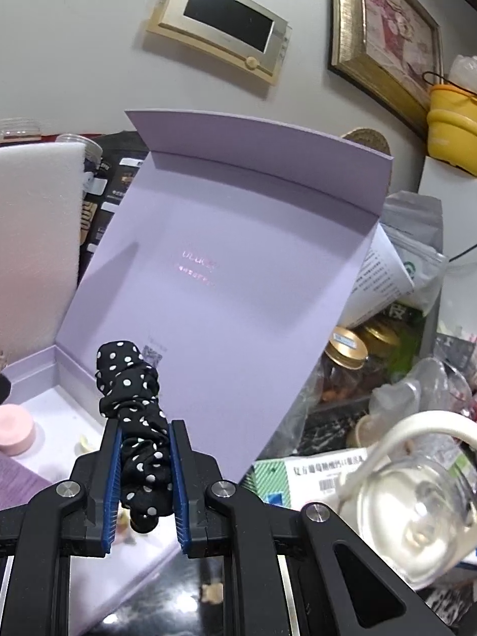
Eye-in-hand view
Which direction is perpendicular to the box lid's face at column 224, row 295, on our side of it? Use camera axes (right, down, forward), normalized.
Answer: (-0.28, -0.18, -0.94)
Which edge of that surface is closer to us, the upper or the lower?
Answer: the lower edge
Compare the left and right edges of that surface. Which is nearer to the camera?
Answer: the right edge
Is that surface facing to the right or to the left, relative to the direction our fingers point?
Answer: to the left
